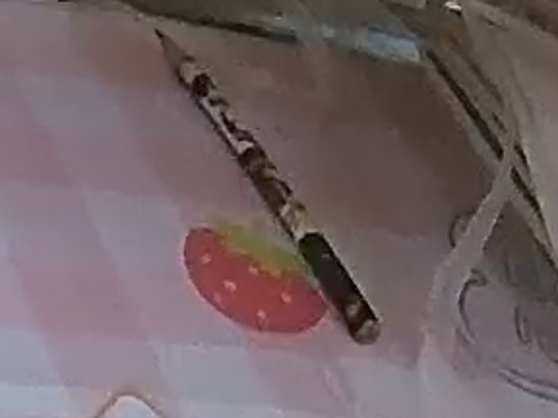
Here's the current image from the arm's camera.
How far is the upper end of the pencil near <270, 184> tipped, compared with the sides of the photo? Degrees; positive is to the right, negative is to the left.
-35

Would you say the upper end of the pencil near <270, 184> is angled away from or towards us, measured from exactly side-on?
Away from us

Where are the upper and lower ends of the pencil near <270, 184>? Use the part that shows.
<158, 32> and <371, 342>

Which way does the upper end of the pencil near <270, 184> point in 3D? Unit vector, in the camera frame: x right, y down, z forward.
[-0.43, -0.61, 0.67]

